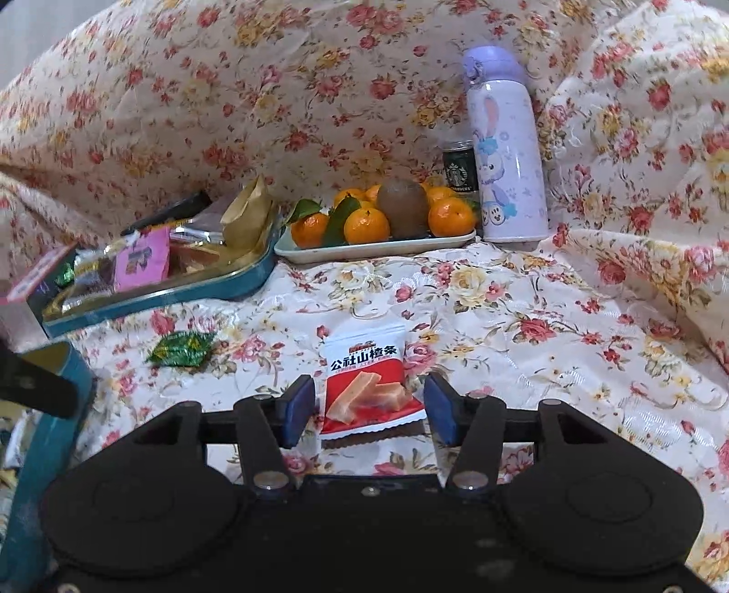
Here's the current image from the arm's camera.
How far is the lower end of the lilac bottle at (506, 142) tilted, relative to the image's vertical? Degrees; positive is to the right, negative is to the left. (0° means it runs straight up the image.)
7
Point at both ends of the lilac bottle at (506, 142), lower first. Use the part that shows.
(513, 241) and (490, 45)
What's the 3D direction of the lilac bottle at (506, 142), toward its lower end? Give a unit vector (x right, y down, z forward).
[0.08, 0.98, 0.20]
